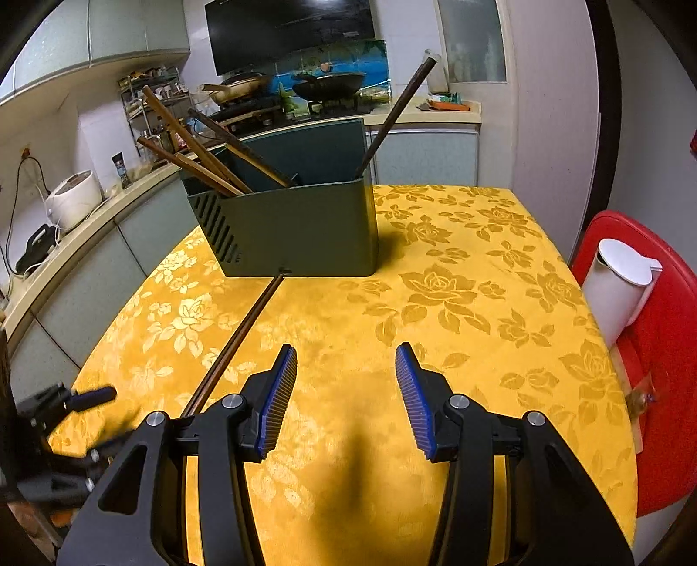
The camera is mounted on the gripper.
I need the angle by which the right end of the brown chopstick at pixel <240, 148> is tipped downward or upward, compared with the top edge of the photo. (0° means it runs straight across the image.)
38° downward
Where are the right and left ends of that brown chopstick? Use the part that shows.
<292, 189> and <189, 109>
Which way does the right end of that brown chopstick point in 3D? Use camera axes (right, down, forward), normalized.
(0.66, 0.49, 0.57)
